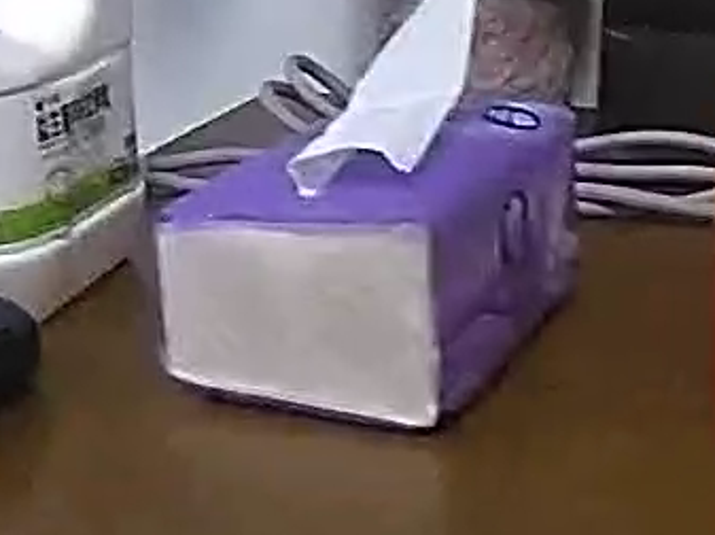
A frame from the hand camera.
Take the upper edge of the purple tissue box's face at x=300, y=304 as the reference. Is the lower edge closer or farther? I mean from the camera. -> Farther
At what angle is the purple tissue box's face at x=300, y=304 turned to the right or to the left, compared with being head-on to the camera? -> Left by 30 degrees
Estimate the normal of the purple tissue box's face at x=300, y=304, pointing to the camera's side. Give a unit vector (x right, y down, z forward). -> x=-0.44, y=0.32, z=-0.84
